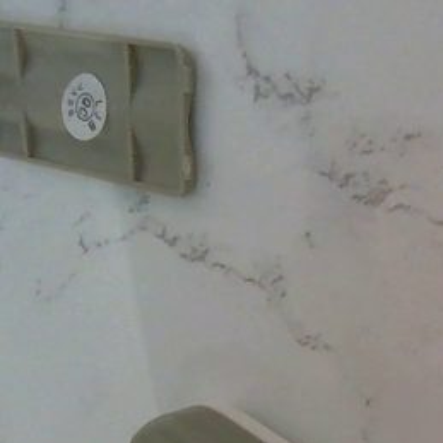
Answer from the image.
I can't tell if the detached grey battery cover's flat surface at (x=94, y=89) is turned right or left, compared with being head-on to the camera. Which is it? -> Left
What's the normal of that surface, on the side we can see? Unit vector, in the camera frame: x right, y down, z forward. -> x=-0.75, y=0.05, z=-0.66
